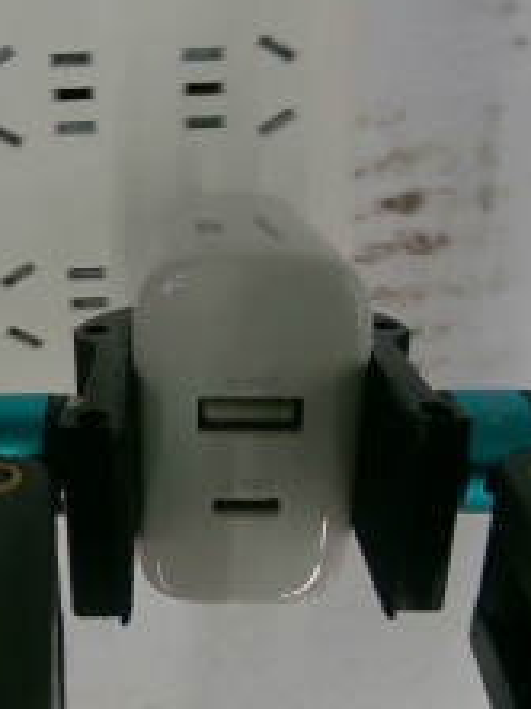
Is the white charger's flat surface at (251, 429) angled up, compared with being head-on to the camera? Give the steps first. Normal (right, down, forward): (0.14, 0.30, -0.94)
Result: No
